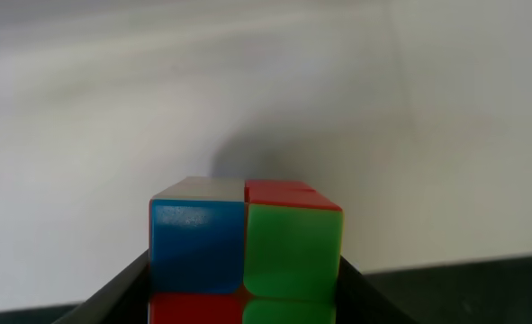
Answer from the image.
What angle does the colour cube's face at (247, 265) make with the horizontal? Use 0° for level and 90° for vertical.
15 degrees

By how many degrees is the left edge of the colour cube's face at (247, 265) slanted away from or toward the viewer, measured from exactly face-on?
0 degrees

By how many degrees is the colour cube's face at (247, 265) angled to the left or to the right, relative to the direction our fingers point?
0 degrees

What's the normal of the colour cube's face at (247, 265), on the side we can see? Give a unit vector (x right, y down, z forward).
(0.06, 0.07, -1.00)

